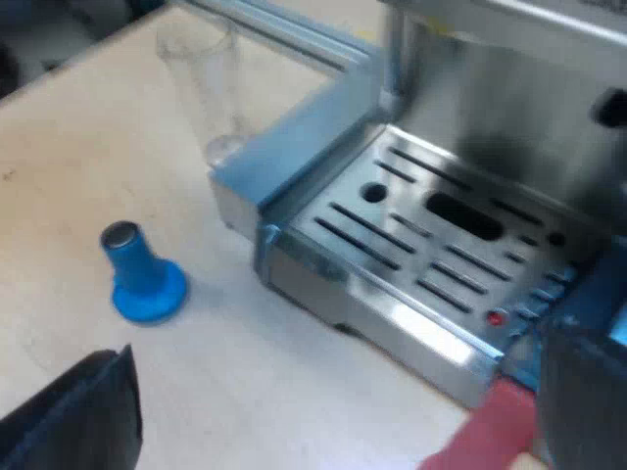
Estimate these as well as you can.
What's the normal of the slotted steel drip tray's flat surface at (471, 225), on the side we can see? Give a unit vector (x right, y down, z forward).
[-0.09, -0.65, -0.76]
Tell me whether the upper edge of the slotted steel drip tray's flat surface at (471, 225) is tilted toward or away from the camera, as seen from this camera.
away from the camera
